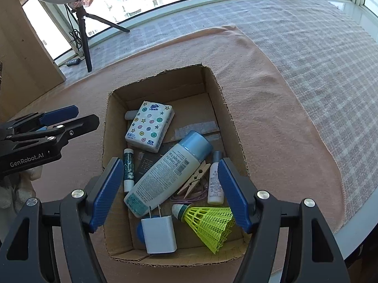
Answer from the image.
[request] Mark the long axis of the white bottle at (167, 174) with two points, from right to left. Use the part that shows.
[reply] (203, 137) and (129, 210)
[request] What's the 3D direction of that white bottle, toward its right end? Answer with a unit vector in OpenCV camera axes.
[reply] [0.68, -0.72, 0.16]
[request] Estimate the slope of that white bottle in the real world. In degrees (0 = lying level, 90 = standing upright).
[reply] 1°
